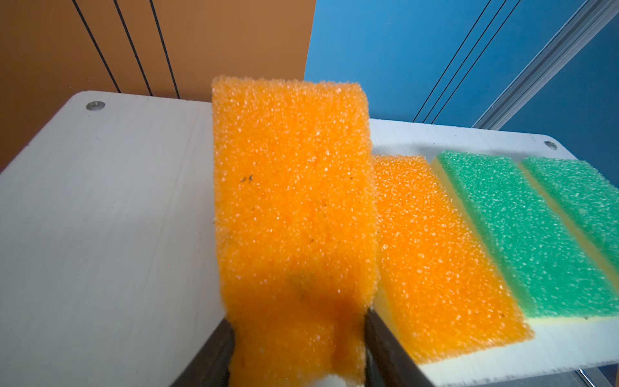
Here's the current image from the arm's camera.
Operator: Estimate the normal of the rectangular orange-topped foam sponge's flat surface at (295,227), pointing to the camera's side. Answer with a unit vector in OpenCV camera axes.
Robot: x=0.16, y=-0.12, z=-0.98
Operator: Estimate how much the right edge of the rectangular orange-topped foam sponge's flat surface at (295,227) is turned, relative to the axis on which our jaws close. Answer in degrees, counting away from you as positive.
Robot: 7
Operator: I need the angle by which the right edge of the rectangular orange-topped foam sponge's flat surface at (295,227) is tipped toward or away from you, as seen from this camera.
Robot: 6 deg away
